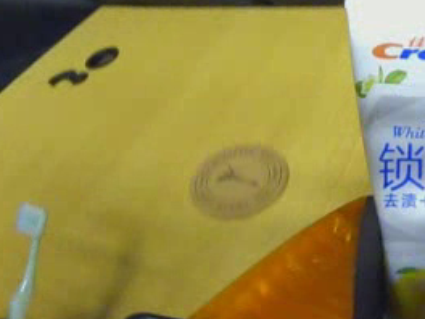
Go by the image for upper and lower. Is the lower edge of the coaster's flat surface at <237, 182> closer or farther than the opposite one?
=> closer
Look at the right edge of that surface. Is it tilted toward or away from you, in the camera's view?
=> toward
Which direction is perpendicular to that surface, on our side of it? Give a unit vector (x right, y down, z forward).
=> (-0.39, -0.64, -0.66)
